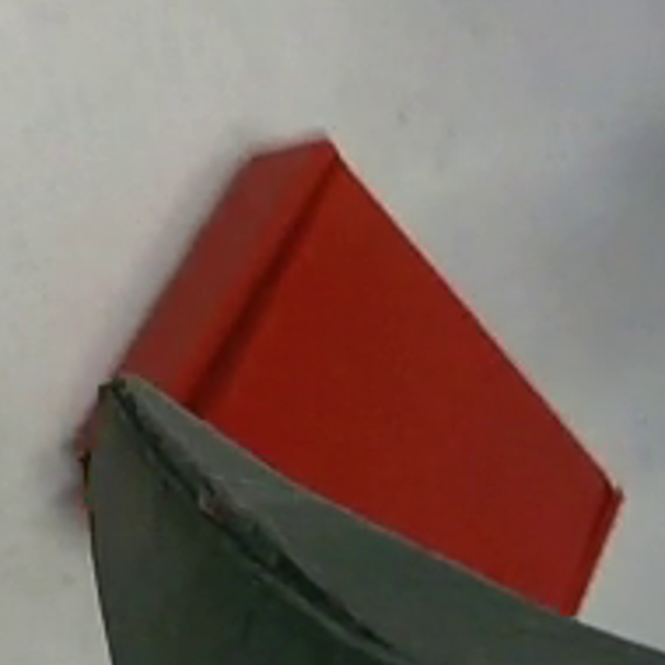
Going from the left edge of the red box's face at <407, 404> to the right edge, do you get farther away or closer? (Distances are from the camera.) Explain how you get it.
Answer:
Normal (right, down, forward): [0.78, -0.04, -0.63]
Result: farther away
